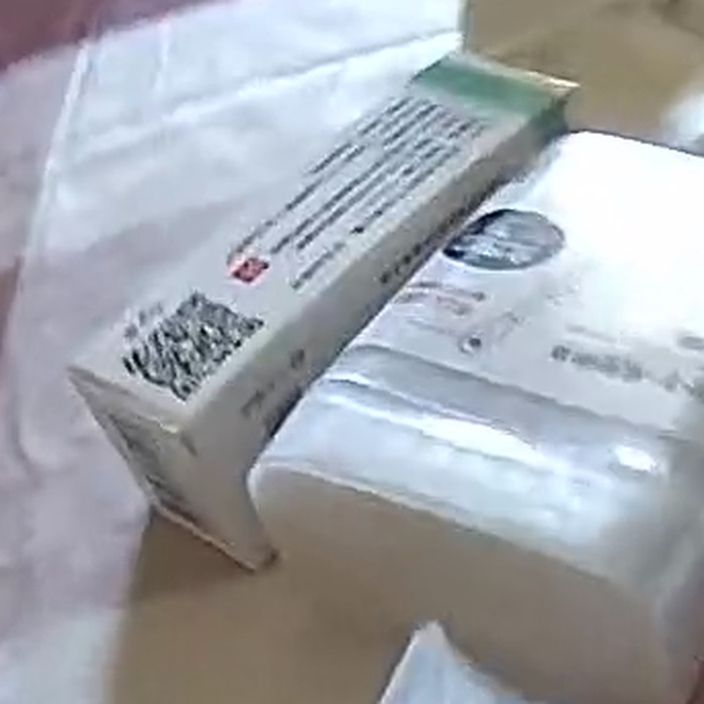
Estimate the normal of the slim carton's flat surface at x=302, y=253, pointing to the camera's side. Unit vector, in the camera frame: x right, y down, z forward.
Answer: [-0.25, -0.68, -0.69]
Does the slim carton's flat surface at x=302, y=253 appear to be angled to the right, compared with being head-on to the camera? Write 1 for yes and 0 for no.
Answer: 0
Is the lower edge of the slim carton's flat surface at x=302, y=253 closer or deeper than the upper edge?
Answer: closer
